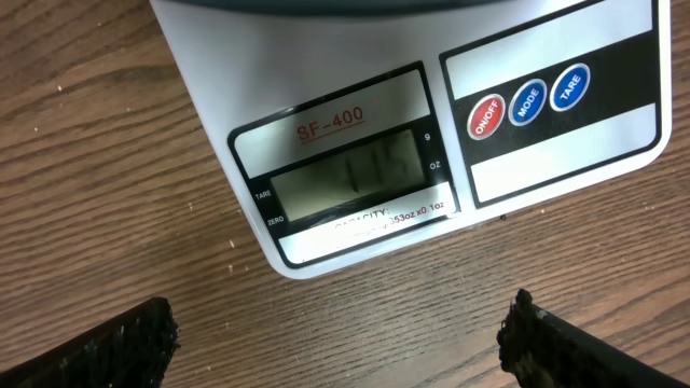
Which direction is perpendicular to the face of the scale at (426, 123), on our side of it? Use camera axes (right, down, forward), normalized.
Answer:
[0.04, 0.33, -0.94]
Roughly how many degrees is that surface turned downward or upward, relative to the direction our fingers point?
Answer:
Up by 7°.
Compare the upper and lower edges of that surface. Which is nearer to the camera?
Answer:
Upper.
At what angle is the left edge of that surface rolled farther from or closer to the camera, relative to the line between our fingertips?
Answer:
Closer by 3°.
